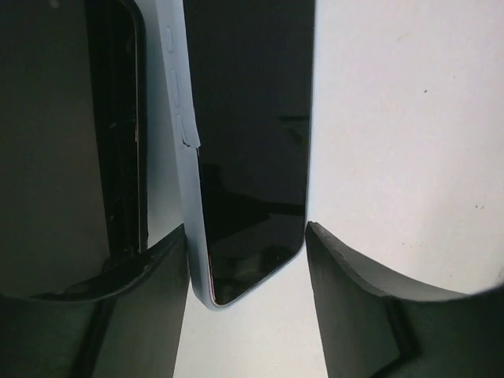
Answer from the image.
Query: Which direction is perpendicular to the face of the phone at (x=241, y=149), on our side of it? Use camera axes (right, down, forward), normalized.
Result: (0.66, 0.20, -0.73)
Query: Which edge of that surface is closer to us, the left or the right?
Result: The left edge
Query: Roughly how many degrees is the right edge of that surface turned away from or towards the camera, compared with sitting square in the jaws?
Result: 42 deg away from the camera
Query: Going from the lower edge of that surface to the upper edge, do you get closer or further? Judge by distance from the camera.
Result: Closer
